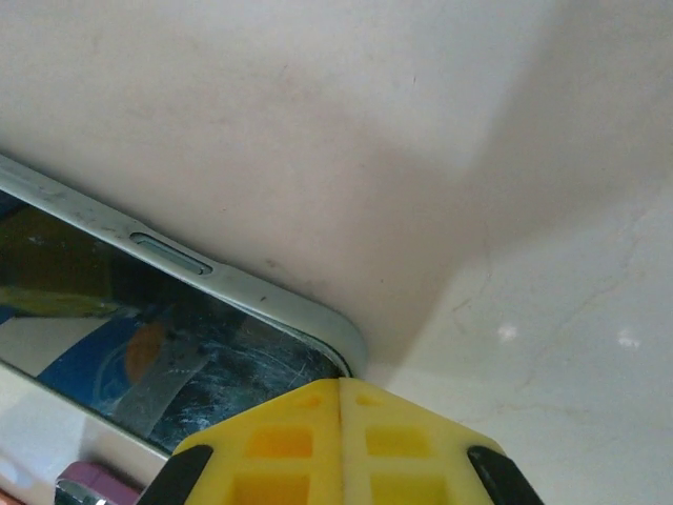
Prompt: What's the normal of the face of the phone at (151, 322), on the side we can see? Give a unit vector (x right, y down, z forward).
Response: x=-0.27, y=0.37, z=-0.89

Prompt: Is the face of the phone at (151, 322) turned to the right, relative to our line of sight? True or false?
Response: False.

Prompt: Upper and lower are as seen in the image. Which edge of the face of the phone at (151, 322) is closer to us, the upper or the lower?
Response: Upper.

